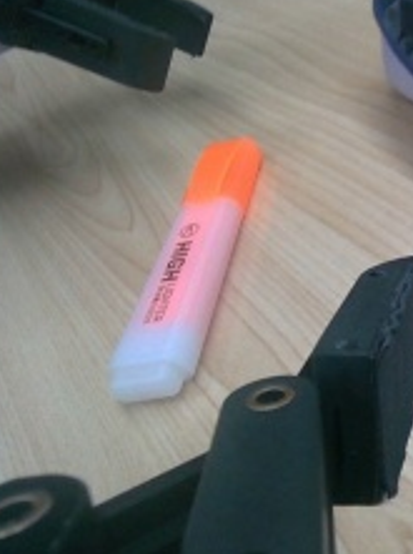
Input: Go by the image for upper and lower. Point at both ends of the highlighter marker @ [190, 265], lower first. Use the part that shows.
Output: [136, 404] and [240, 135]
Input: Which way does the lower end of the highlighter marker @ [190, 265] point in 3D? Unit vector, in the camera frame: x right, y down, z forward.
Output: x=-0.24, y=0.77, z=-0.59
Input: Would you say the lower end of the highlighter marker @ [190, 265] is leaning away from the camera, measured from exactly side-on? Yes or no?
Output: No.
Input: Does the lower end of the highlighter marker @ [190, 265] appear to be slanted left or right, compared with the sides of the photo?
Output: Left.
